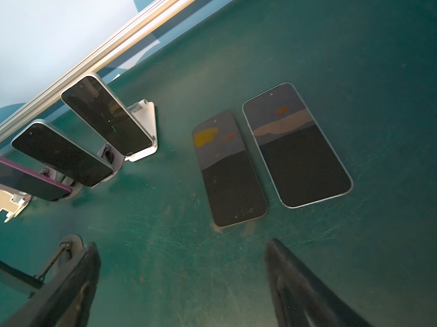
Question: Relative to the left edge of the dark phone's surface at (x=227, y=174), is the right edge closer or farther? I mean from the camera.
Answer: closer

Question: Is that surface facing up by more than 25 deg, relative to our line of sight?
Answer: nope

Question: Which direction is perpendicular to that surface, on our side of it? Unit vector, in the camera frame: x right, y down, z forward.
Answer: (-0.32, -0.27, -0.91)

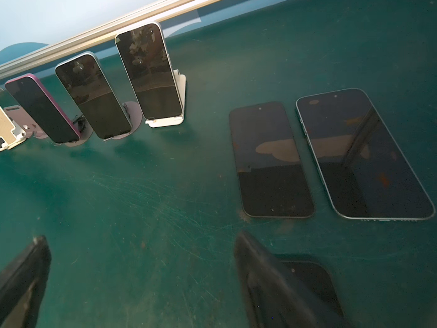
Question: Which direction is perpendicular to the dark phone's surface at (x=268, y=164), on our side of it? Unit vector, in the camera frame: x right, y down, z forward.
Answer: (-0.10, -0.41, -0.91)

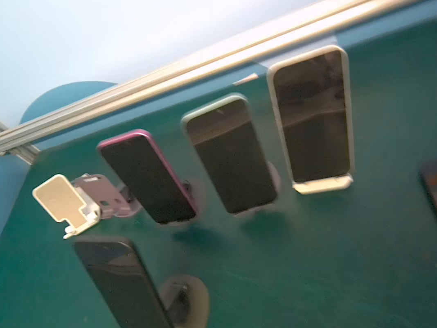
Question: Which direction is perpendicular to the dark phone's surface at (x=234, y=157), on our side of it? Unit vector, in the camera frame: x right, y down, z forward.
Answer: (0.02, 0.61, -0.80)

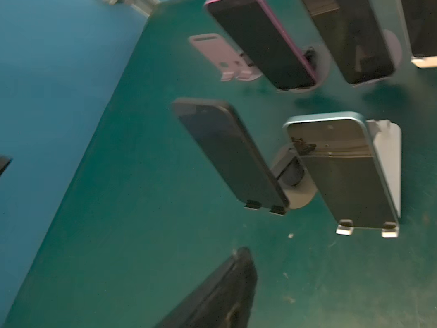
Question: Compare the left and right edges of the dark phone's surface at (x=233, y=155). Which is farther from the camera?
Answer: left

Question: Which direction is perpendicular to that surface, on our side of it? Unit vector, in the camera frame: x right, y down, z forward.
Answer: (-0.58, 0.72, -0.39)

